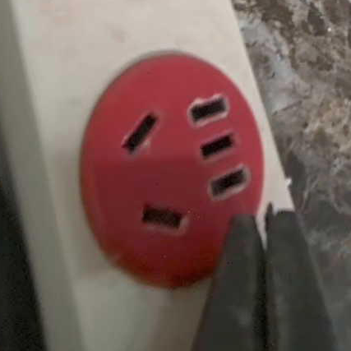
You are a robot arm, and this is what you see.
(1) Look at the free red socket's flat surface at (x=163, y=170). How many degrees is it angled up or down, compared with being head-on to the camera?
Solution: up by 7°
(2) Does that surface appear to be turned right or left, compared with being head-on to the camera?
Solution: right
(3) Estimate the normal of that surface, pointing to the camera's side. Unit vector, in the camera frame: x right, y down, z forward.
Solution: [0.46, -0.10, -0.88]
